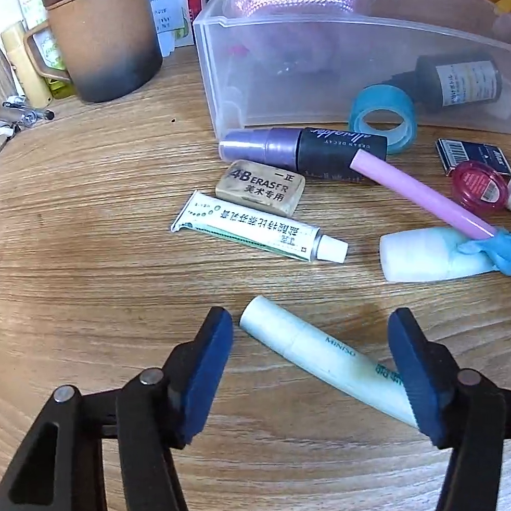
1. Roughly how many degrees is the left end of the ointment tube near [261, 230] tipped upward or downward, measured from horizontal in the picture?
17 deg upward
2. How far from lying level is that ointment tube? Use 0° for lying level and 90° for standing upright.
3 deg
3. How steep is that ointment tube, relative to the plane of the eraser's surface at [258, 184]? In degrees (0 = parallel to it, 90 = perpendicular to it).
3 deg
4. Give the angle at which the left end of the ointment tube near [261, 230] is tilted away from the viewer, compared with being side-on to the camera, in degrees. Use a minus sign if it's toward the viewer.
22
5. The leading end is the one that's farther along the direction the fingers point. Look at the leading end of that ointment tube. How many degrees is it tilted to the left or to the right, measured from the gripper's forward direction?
74 deg to the left
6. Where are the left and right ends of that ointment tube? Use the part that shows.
[176, 204] and [346, 255]
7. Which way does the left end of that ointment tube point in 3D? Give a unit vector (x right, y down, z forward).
(-0.90, -0.29, 0.34)
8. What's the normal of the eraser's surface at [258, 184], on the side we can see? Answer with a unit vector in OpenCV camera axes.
(-0.12, -0.48, -0.87)
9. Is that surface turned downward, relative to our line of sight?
no
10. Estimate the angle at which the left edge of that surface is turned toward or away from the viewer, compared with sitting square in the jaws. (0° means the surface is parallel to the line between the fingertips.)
1 deg toward the viewer
